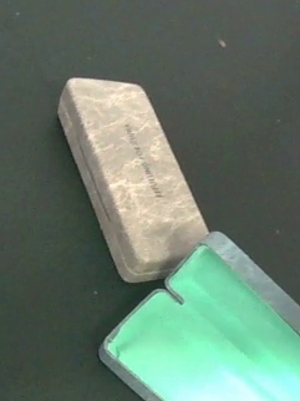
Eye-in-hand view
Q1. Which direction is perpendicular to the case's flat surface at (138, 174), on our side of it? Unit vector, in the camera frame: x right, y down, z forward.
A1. x=0.36, y=-0.56, z=-0.75

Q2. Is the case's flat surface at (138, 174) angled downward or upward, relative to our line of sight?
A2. Upward.

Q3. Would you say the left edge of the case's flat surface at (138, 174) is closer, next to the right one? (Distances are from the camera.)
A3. Yes.

